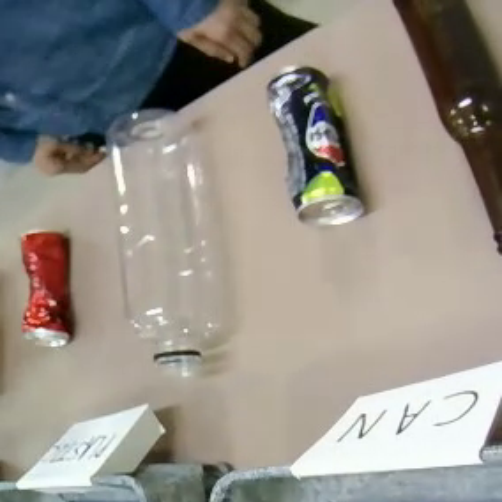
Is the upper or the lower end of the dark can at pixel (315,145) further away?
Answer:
Upper
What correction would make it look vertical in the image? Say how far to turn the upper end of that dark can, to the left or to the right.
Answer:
Turn it right by 15 degrees
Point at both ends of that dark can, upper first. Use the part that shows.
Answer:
(292,67) and (333,225)
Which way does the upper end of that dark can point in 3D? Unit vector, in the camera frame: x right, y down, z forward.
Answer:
x=-0.13, y=-0.94, z=0.32
